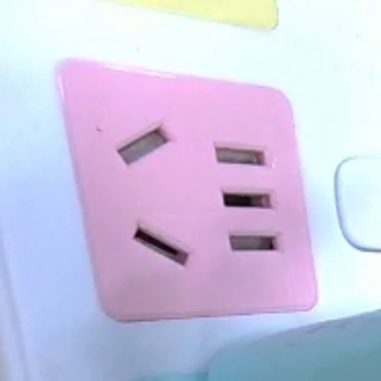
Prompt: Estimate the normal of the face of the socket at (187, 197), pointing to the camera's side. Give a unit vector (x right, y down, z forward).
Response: (0.35, -0.23, -0.91)

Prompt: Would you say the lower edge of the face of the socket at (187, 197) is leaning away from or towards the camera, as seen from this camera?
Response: towards

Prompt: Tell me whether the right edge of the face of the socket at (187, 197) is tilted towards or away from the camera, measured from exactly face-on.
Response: away

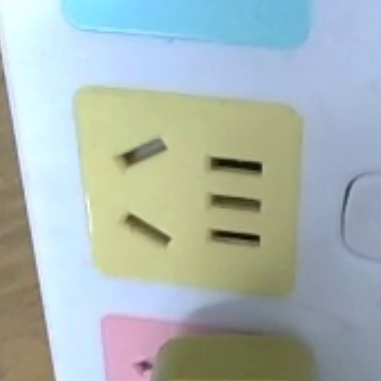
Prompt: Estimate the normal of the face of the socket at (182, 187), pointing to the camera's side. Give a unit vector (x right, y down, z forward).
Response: (-0.25, 0.48, -0.84)

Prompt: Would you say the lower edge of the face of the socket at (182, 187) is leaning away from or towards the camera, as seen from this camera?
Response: away

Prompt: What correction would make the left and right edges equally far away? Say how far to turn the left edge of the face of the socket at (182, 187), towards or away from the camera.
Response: turn it 17 degrees towards the camera

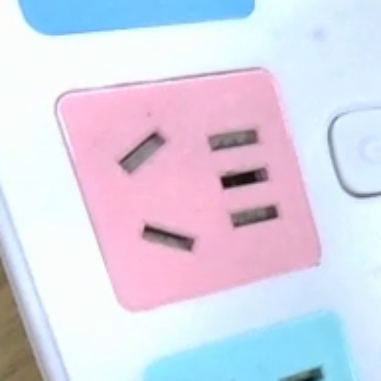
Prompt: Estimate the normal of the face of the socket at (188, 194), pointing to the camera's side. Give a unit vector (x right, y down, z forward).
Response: (0.16, -0.09, -0.98)

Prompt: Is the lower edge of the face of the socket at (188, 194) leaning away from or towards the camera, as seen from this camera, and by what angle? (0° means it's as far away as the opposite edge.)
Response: 5 degrees towards

